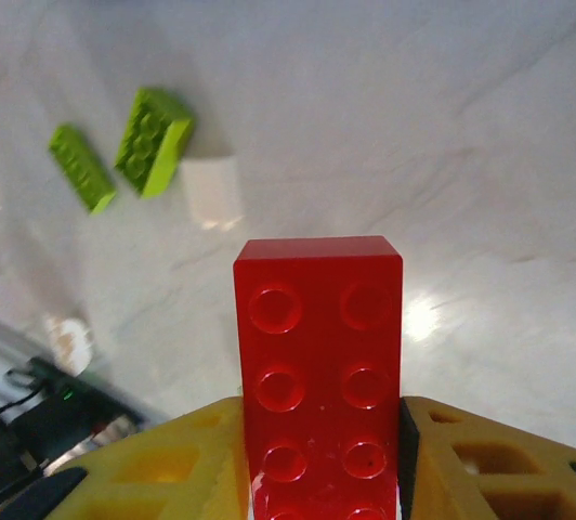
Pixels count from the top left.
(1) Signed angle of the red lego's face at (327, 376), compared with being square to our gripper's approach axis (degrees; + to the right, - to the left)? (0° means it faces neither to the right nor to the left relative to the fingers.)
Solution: 2
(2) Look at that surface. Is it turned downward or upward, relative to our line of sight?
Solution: down
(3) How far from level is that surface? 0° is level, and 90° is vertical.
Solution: 34 deg
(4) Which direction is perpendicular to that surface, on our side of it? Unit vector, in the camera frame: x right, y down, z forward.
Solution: [-0.05, 0.16, -0.99]
